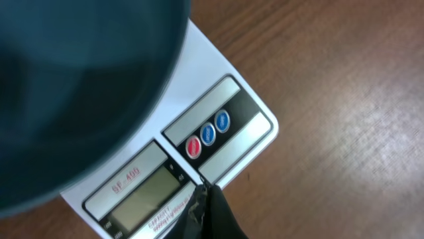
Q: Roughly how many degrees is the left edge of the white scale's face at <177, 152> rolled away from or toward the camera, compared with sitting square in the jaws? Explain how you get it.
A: Normal (right, down, forward): x=0.13, y=-0.02, z=-0.99
Line between the fingertips: x=1.00, y=0.01, z=0.00
Result: 7° toward
